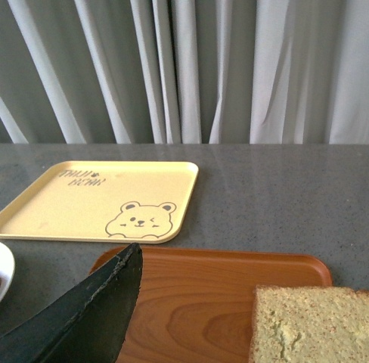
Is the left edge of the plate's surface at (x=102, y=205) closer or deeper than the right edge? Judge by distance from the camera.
deeper
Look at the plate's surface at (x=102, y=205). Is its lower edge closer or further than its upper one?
closer
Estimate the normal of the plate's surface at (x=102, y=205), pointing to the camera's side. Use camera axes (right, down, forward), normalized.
(-0.12, -0.84, -0.53)
